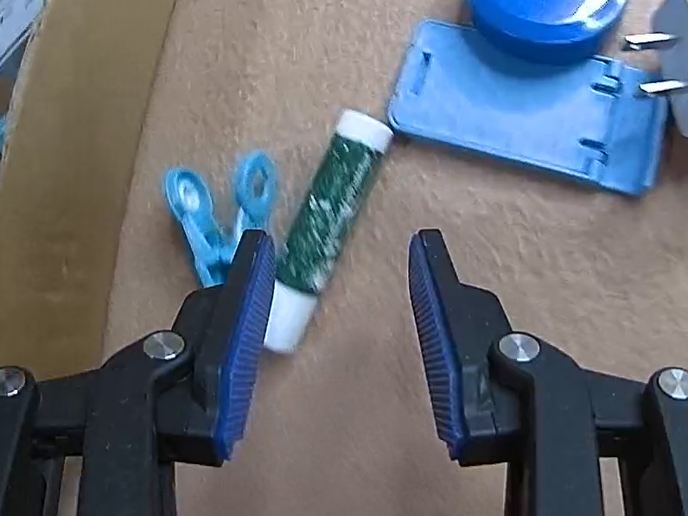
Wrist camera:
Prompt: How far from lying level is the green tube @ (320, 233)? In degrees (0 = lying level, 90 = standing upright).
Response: 3 deg

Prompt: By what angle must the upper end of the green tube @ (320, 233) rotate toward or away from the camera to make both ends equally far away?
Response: Turn it away from the camera by 7 deg

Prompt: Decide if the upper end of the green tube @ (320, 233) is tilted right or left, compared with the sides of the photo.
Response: Right

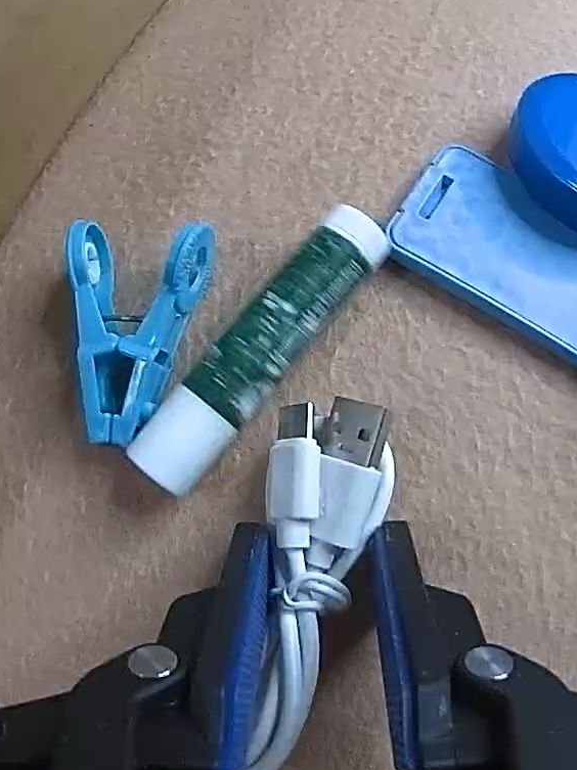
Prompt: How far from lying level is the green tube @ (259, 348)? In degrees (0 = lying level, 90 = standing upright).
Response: 1 deg

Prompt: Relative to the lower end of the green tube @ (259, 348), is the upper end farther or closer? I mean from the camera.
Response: Farther

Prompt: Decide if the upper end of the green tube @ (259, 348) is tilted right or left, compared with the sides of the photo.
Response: Right

